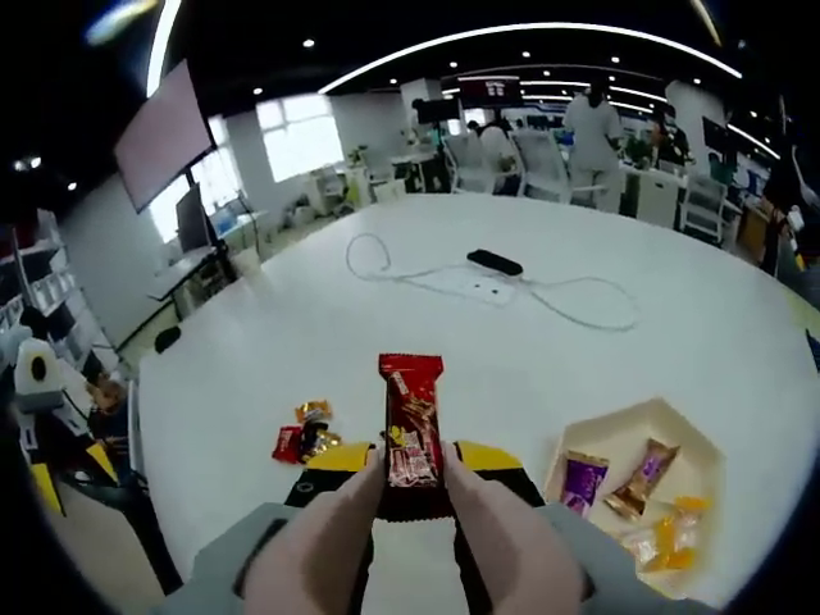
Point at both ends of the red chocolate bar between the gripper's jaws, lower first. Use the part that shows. (x=415, y=488) and (x=410, y=353)
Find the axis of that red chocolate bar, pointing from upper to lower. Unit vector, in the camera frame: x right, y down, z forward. (0.02, 0.66, -0.75)
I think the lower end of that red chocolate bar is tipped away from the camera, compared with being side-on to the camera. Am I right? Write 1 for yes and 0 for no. 0
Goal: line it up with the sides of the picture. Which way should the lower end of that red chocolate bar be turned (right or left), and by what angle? Turn it 2° left
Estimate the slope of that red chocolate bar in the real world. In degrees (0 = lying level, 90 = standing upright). 6°
